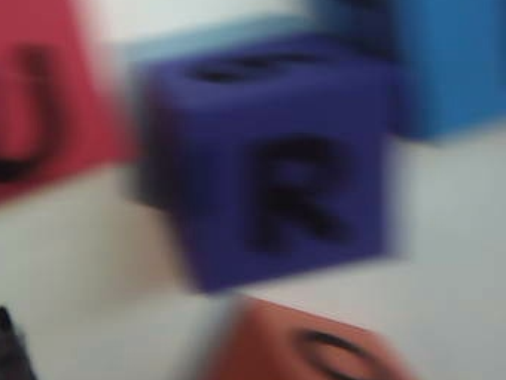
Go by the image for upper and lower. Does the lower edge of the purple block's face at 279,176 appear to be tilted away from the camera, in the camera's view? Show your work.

Normal (right, down, forward): (0.33, 0.43, -0.84)
Result: yes

